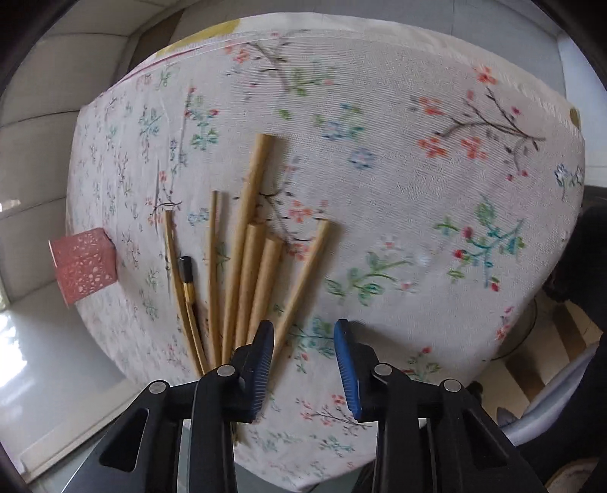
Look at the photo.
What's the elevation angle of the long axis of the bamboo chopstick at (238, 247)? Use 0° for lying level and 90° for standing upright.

2°

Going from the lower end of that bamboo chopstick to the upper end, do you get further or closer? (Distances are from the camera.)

Closer

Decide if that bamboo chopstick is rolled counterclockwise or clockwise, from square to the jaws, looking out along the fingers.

Clockwise

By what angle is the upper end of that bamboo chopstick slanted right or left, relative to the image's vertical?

10° right

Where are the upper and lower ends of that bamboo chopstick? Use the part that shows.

(264, 134) and (225, 363)

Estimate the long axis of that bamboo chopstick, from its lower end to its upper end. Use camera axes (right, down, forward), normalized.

x=0.27, y=-0.90, z=-0.35

